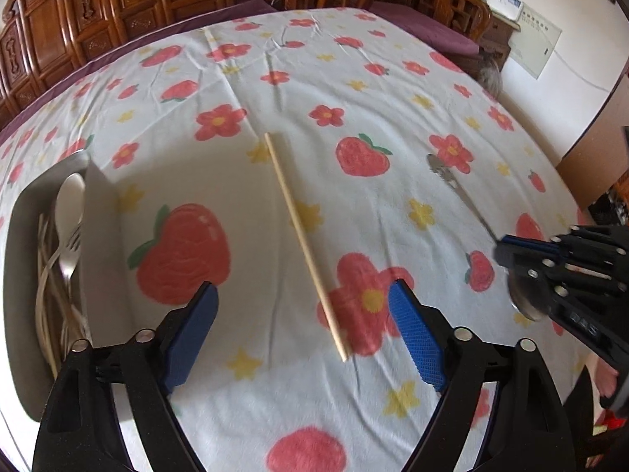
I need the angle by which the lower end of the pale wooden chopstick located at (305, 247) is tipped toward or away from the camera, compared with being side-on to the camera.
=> 24° toward the camera
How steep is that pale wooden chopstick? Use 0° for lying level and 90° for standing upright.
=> 0°
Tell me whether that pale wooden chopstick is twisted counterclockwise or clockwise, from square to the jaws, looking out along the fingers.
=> Counterclockwise
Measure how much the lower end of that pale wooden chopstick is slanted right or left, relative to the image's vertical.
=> 19° right
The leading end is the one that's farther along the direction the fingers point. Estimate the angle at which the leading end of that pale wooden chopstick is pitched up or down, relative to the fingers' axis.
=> 47° up
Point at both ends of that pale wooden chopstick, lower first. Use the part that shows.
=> (346, 361) and (265, 132)
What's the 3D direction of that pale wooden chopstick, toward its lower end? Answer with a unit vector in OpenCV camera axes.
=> x=0.33, y=0.87, z=-0.36
